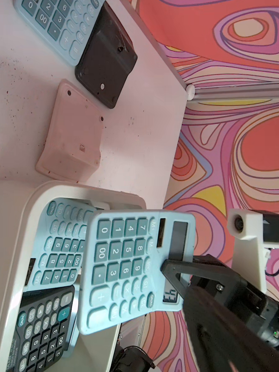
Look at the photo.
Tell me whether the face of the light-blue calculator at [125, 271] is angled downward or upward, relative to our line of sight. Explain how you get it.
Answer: Normal (right, down, forward): (0.69, 0.13, -0.71)
Result: Downward
